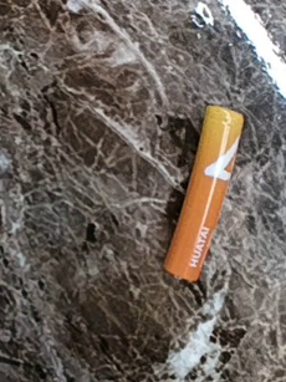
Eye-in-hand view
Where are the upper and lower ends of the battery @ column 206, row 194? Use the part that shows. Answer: column 226, row 108 and column 178, row 277
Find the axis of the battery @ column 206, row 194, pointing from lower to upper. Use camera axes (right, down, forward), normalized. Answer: (0.28, -0.95, -0.15)
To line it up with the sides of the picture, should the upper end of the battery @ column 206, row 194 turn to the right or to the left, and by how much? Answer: turn it to the left by 16 degrees
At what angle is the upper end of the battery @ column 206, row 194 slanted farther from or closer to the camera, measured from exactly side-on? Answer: closer to the camera by 6 degrees
